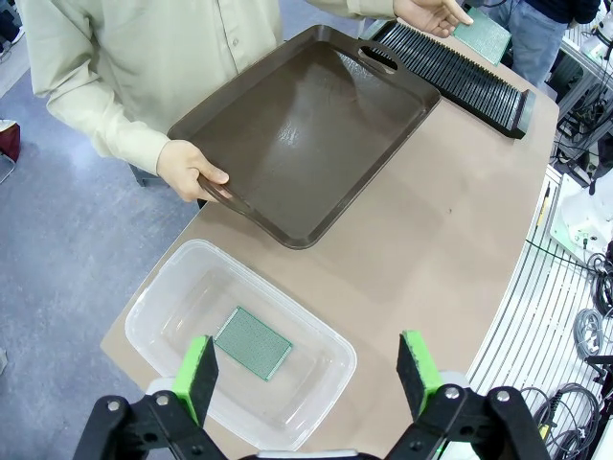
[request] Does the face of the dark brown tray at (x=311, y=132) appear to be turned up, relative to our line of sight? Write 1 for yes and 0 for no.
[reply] 1
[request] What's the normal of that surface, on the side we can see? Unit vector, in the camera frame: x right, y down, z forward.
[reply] x=-0.01, y=-0.38, z=-0.93
